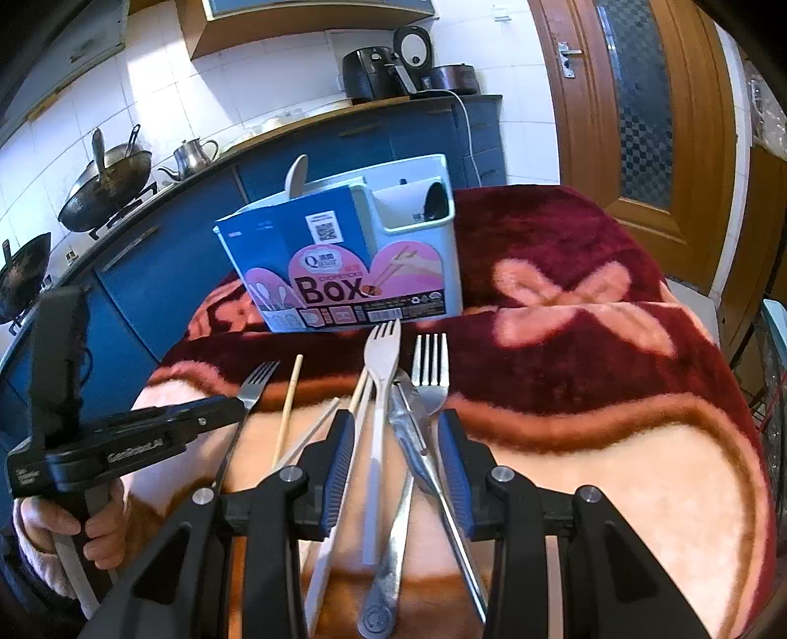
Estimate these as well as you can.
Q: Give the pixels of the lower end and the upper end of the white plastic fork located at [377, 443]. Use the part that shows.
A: [369, 565] and [387, 318]
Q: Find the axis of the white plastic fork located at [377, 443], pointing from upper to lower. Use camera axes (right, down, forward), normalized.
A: (-0.04, 0.66, -0.75)
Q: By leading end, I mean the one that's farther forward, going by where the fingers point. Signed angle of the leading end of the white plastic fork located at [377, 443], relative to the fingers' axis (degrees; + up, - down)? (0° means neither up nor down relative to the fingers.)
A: 30
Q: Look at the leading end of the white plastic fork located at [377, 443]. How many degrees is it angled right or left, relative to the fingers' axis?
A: 2 degrees right
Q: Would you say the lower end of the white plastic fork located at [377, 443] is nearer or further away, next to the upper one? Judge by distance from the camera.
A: Nearer
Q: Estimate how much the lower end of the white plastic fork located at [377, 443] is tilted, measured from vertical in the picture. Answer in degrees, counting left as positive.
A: 4
